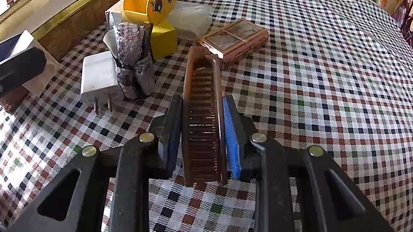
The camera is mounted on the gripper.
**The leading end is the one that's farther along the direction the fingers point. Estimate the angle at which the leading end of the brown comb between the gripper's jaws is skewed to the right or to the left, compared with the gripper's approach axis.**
to the left by 1°

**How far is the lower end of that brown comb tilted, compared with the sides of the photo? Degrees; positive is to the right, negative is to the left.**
1

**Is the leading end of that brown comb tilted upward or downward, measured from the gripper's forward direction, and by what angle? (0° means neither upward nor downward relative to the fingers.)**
upward by 36°

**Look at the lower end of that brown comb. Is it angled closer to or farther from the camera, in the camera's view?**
closer to the camera

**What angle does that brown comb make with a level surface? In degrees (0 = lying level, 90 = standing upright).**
11°

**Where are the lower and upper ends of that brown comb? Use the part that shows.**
x=204, y=186 and x=201, y=45

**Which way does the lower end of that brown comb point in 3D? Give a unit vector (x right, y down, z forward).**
[0.03, 0.94, -0.34]

